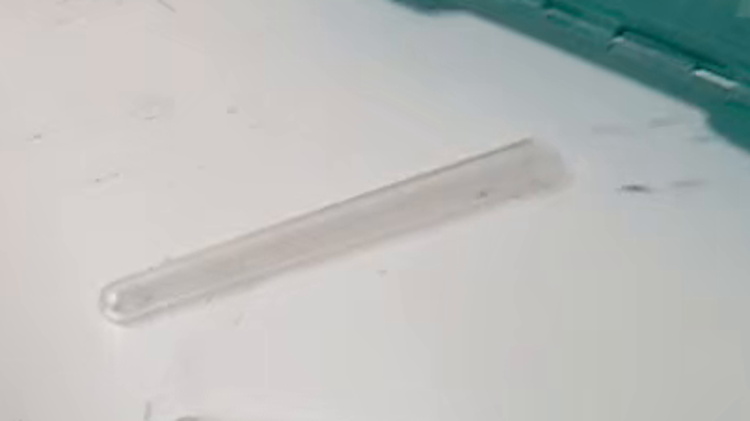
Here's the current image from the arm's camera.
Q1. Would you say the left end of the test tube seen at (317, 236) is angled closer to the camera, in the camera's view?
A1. Yes.

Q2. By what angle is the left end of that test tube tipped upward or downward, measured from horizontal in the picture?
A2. Downward by 18°.

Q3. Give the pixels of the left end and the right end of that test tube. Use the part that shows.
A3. (100, 306) and (559, 157)

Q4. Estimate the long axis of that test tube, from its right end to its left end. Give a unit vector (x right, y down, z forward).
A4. [-0.91, 0.30, -0.29]

